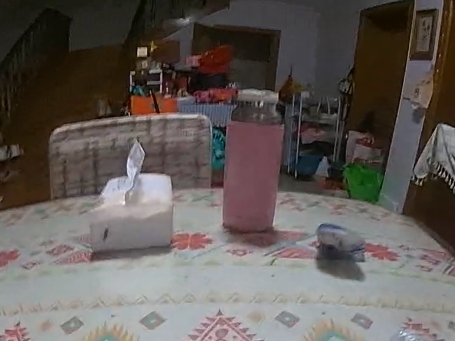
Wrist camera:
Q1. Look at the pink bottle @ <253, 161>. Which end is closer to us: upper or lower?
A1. the upper end

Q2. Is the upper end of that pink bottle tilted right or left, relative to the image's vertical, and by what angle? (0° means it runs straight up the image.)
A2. right by 8°

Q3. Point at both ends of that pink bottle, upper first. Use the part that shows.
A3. <263, 90> and <243, 232>

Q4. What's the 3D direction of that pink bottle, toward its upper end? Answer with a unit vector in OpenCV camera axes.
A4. (0.10, -0.98, -0.19)

